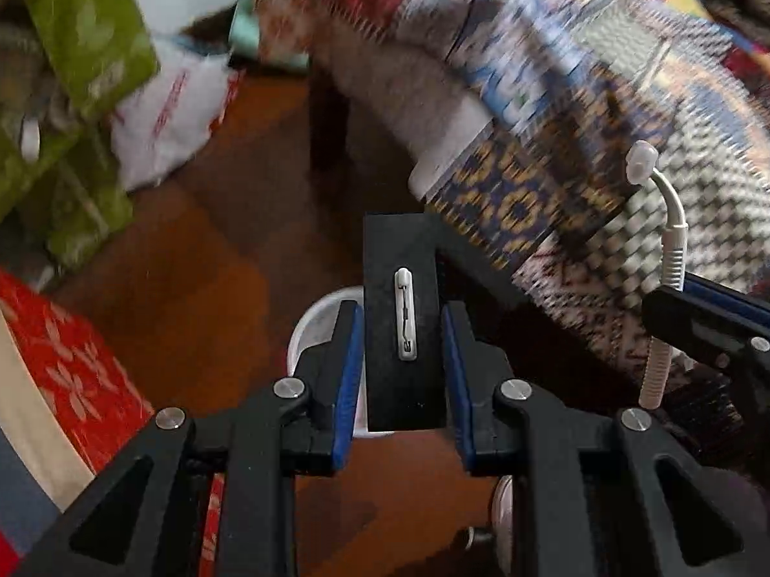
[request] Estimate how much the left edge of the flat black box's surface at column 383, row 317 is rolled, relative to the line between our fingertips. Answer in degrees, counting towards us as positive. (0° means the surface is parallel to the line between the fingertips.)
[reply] -3
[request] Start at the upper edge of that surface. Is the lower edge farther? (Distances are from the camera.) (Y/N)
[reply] N
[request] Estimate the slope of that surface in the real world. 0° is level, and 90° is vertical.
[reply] 13 degrees
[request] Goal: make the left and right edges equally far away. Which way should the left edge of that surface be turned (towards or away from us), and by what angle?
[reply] turn it towards us by 6 degrees
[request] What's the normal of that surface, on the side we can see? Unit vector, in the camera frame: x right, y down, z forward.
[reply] [-0.09, -0.34, -0.94]
